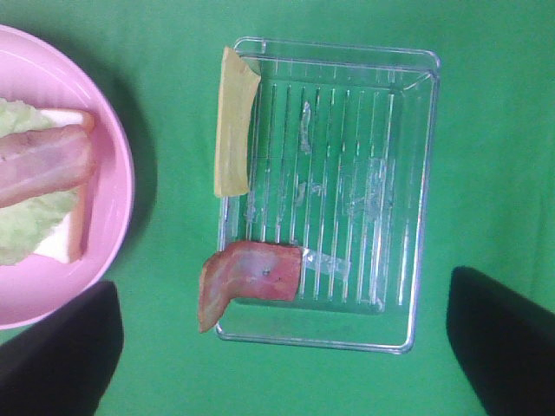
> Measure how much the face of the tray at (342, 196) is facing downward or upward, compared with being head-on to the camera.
Downward by 5 degrees.
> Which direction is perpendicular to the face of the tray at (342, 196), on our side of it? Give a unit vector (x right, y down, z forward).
x=0.02, y=0.12, z=-0.99
